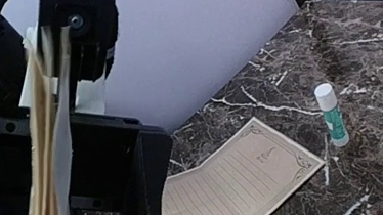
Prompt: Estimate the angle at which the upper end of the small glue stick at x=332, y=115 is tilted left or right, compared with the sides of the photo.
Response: 18 deg left

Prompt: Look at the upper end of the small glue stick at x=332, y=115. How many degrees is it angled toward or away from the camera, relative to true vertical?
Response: 2 deg away

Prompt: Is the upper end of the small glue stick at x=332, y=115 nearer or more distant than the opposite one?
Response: nearer

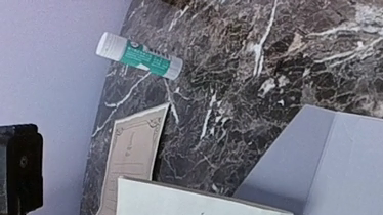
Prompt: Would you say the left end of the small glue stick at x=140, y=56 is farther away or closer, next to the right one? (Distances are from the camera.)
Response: closer

